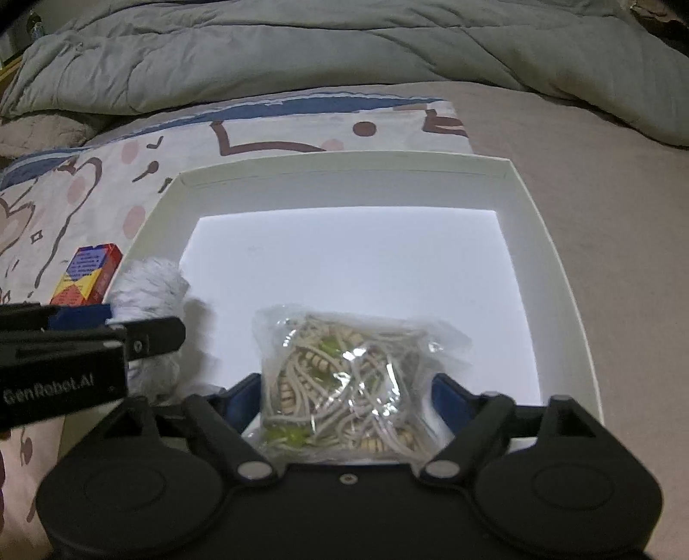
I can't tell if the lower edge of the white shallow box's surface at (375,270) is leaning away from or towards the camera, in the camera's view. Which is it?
Towards.
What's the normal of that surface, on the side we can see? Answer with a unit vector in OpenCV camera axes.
x=-0.07, y=-0.58, z=-0.81
